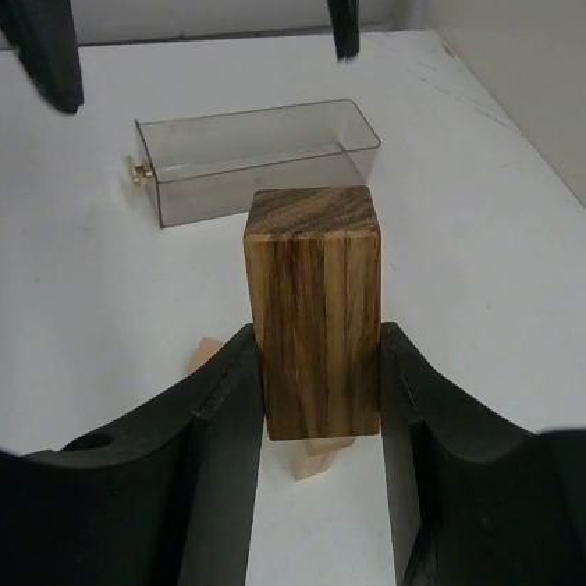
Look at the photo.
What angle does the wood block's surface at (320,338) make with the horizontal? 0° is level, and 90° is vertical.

66°.

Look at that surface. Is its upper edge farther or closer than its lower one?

Closer.

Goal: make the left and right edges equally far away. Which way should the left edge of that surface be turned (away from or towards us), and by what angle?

Turn it away from us by 3°.

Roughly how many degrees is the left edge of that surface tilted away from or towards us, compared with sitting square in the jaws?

Towards by 4°.

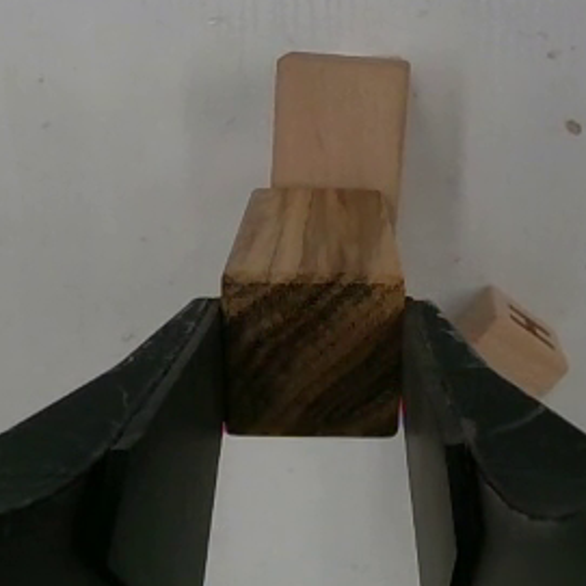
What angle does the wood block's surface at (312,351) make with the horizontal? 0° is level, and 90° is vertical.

8°.

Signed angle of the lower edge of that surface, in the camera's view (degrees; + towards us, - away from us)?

-21

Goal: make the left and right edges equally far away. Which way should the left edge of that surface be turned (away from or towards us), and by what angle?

0°.

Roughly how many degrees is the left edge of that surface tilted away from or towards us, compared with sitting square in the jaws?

Towards by 2°.

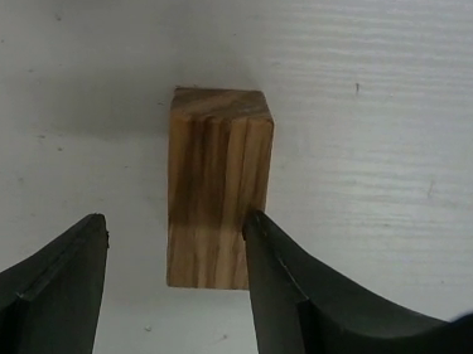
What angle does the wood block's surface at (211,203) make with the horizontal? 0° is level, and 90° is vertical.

1°.

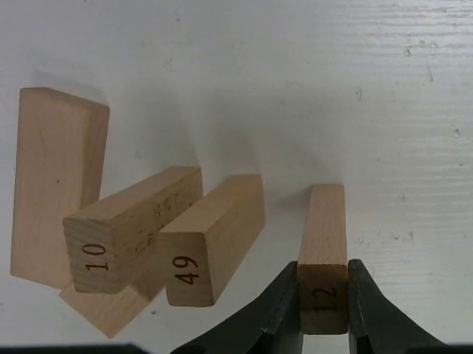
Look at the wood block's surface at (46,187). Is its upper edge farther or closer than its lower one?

Closer.

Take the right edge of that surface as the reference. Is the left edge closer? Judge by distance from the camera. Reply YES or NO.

NO

